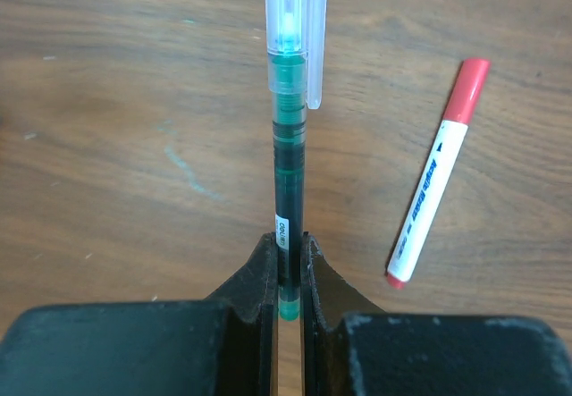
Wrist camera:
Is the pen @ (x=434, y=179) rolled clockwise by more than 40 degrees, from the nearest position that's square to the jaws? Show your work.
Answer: Ends: upper (x=479, y=58); lower (x=394, y=286)
Axis, lower to upper (right, down, forward): (0.25, -0.94, -0.24)
Fingers: (0.01, -0.76, 0.64)
Result: no
